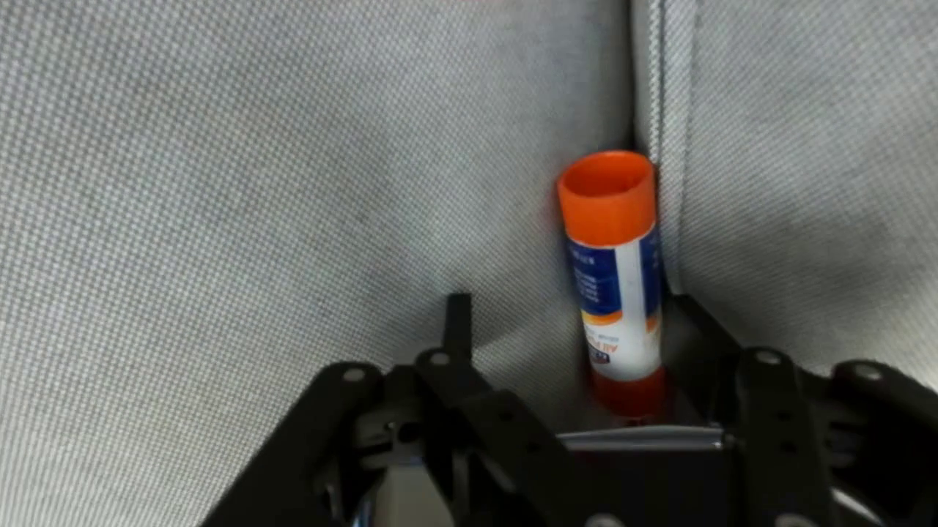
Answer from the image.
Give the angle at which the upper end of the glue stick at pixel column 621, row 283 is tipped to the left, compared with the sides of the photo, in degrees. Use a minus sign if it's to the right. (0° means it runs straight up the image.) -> 4
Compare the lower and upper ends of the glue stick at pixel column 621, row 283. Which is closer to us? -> The upper end
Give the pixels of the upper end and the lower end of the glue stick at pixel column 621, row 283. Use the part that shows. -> column 611, row 150 and column 631, row 420
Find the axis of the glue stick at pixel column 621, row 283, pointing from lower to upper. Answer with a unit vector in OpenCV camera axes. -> x=-0.23, y=-0.77, z=-0.59
